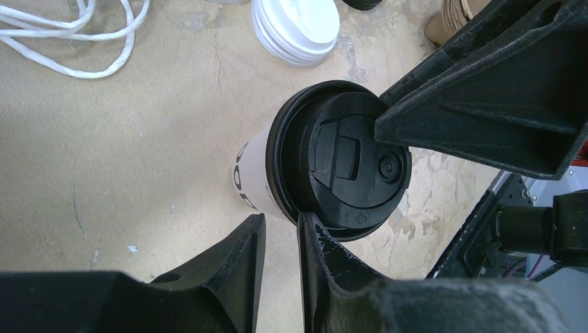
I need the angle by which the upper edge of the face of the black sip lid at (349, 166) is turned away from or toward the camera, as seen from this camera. 4° away
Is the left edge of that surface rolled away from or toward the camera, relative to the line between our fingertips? toward
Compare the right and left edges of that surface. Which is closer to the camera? left
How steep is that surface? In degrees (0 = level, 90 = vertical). 3°
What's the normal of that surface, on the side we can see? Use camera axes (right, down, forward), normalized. (0.48, -0.05, -0.88)
